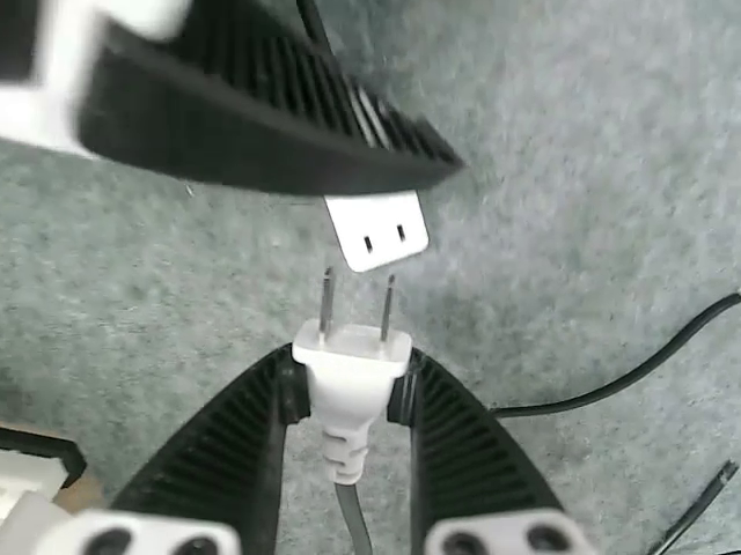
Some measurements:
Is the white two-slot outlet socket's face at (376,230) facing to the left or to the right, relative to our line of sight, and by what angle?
To the right by 10 deg

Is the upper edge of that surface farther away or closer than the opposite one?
Closer

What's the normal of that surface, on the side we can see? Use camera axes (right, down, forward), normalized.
x=0.15, y=0.38, z=-0.91

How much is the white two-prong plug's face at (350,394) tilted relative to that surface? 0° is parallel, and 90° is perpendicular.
20 deg

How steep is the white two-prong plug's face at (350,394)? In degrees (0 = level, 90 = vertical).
18 deg

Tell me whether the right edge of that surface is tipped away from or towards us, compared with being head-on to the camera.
Towards us

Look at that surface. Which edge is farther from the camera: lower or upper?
The lower edge

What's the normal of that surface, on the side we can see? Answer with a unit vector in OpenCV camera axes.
x=-0.18, y=0.46, z=-0.87

